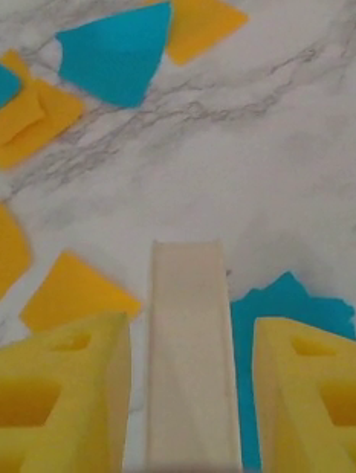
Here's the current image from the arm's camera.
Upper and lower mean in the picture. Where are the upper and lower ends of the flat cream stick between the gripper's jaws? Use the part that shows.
(189, 242) and (195, 471)

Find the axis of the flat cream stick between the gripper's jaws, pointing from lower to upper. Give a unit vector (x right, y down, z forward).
(-0.01, -0.73, 0.68)

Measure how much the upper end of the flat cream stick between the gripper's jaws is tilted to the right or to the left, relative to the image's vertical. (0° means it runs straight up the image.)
2 deg to the left

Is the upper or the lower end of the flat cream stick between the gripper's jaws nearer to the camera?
the lower end

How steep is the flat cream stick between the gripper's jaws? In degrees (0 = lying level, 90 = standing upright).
23 deg

